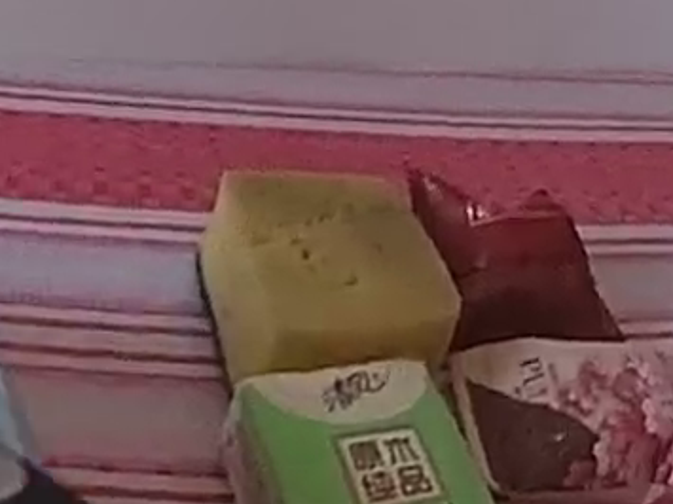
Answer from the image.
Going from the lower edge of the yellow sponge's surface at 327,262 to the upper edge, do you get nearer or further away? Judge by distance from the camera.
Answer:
further away
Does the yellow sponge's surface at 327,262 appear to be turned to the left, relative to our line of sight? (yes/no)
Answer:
no
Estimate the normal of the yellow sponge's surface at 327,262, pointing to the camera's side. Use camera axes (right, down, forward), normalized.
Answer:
x=0.21, y=-0.79, z=-0.58
